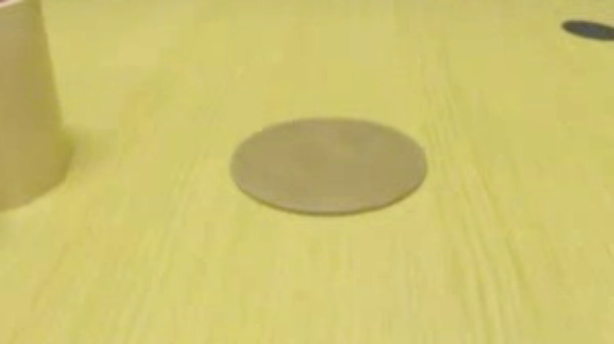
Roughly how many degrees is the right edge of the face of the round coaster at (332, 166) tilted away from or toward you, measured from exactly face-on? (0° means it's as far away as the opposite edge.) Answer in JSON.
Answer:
{"direction": "none", "degrees": 0}
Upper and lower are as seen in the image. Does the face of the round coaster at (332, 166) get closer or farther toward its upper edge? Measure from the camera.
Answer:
farther
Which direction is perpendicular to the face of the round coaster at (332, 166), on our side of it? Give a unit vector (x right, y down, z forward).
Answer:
(-0.02, -0.86, -0.51)
